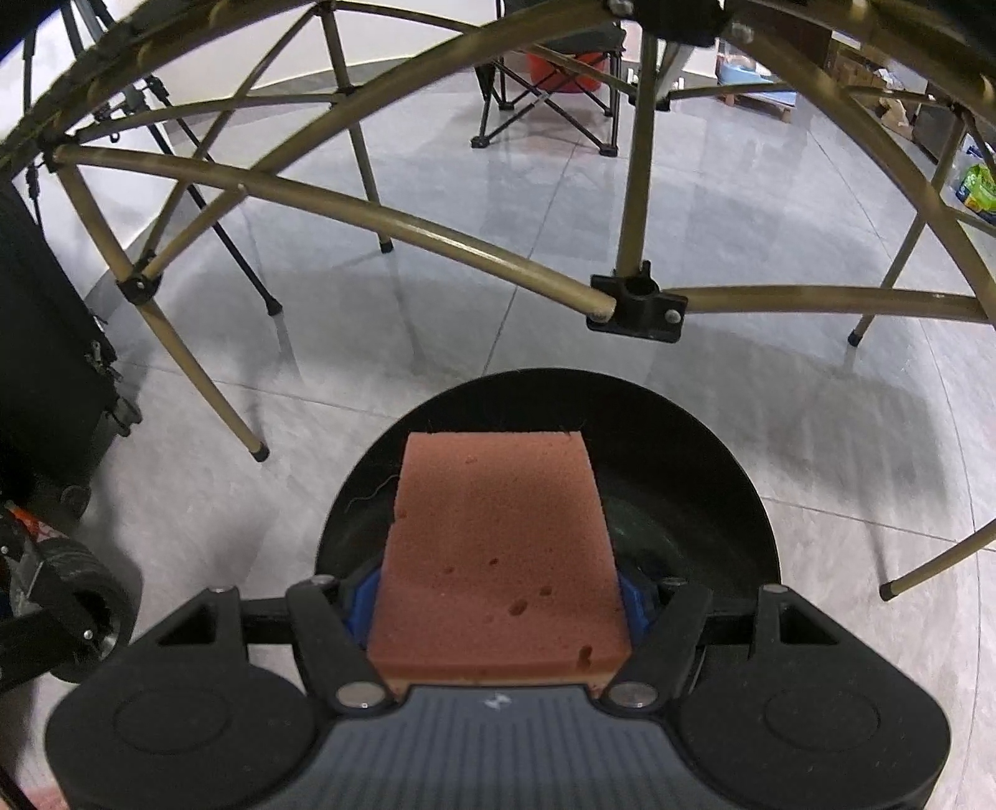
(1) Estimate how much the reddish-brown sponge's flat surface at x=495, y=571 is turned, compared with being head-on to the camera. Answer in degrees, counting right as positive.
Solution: 0
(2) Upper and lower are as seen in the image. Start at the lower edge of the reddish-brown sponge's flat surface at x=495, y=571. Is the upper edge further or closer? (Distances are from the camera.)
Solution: further
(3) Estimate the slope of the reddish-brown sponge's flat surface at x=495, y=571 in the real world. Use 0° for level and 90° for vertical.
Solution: 24 degrees
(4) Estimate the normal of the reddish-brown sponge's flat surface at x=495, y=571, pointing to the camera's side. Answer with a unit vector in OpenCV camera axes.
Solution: x=0.01, y=-0.85, z=-0.52
